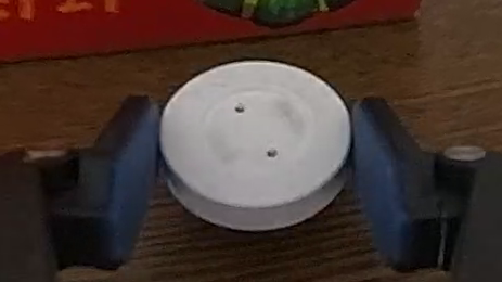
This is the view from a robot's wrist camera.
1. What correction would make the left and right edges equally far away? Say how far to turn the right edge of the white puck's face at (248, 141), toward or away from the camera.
turn it 3 degrees away from the camera
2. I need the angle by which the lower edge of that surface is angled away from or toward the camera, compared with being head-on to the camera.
38 degrees toward
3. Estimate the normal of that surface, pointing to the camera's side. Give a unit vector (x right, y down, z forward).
x=-0.04, y=-0.62, z=-0.79
